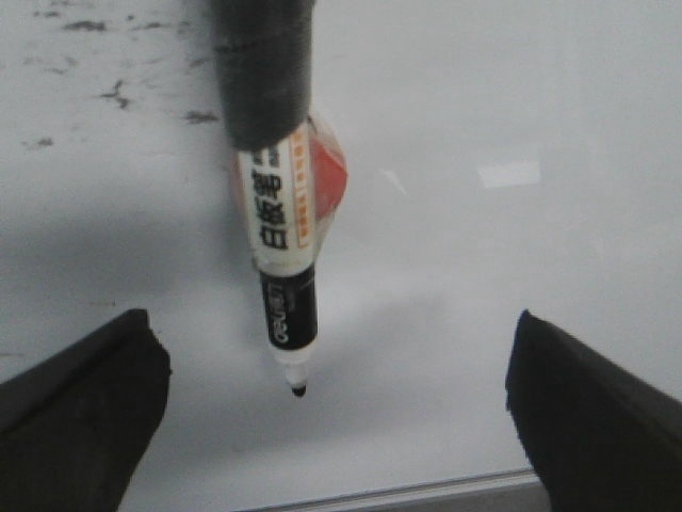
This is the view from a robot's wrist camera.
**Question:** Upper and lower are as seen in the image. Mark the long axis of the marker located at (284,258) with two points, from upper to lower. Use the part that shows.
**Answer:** (272,123) and (296,396)

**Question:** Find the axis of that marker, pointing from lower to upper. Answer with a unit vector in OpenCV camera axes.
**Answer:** (-0.01, -0.78, -0.62)

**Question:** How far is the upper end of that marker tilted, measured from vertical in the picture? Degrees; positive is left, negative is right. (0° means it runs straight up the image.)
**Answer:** 5

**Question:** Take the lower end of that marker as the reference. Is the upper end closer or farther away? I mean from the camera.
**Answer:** Closer.

